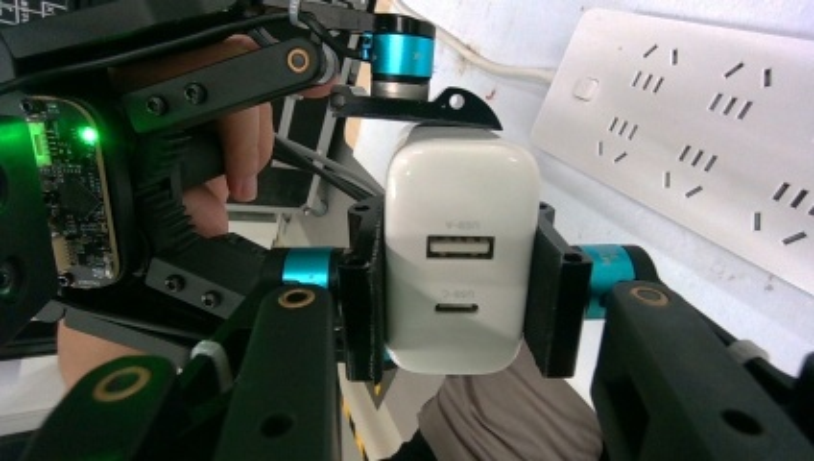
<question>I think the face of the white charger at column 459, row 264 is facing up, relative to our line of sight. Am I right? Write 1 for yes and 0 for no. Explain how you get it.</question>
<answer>Normal (right, down, forward): [0.00, 0.28, -0.96]
Result: 0</answer>
